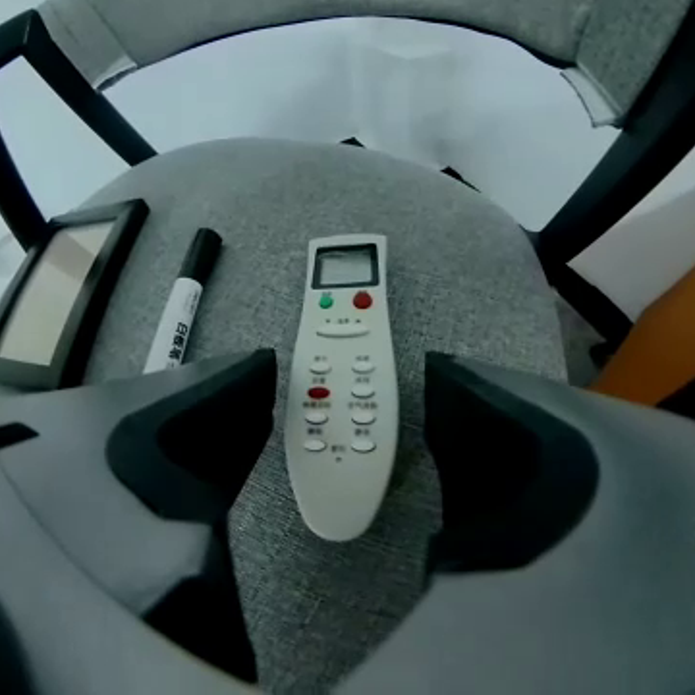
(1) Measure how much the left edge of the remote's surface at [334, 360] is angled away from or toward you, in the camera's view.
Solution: 9° away from me
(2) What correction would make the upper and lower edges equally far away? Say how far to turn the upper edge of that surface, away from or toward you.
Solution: turn it 24° toward me
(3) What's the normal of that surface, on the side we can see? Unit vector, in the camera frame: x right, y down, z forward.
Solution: x=-0.11, y=-0.43, z=-0.90
